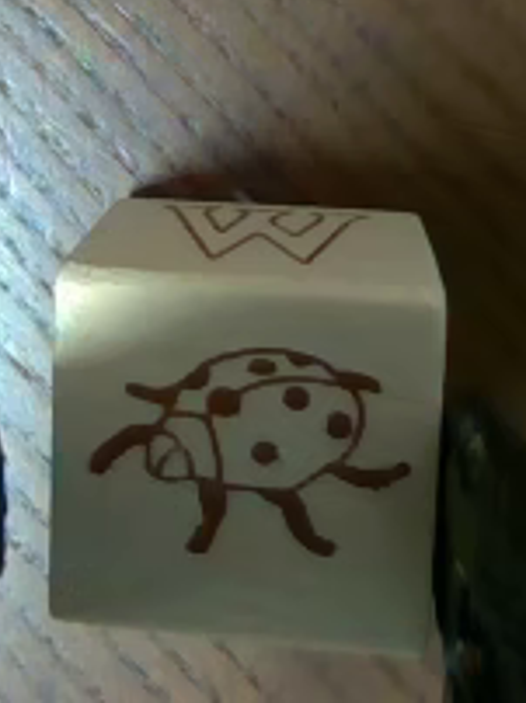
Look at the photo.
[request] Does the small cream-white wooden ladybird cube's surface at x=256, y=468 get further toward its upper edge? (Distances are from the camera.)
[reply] no
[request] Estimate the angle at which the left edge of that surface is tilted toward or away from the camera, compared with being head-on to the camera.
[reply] 3° away from the camera
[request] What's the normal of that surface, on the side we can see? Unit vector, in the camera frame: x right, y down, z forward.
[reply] (-0.04, 0.25, -0.97)
